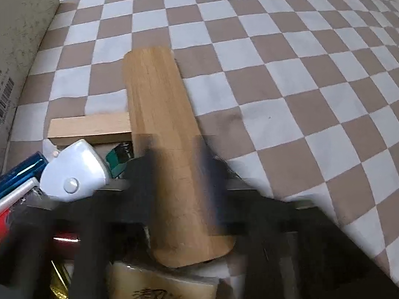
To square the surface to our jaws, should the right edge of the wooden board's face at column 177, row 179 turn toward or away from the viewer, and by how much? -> turn it 2° away from the viewer
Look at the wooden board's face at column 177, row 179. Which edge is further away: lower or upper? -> upper
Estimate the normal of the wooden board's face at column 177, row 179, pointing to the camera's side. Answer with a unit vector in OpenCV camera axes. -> (0.05, -0.48, -0.88)
